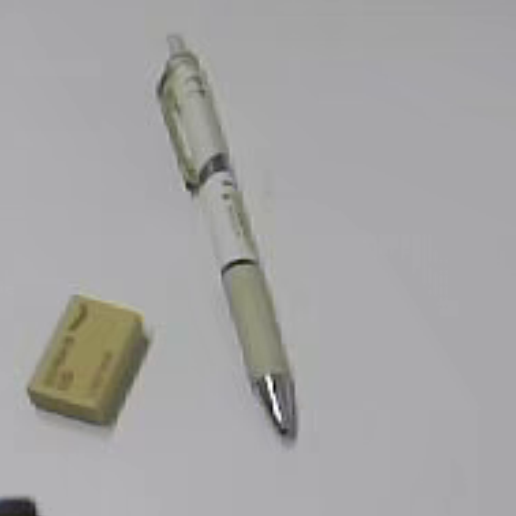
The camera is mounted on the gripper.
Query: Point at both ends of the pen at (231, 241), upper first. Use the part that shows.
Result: (168, 39) and (292, 438)
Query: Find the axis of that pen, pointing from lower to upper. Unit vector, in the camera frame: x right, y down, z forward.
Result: x=-0.25, y=-0.80, z=0.55
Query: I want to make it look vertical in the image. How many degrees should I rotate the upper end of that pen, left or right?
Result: Turn it 17° right
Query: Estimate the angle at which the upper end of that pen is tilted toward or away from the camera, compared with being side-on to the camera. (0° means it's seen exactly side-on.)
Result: 35° away
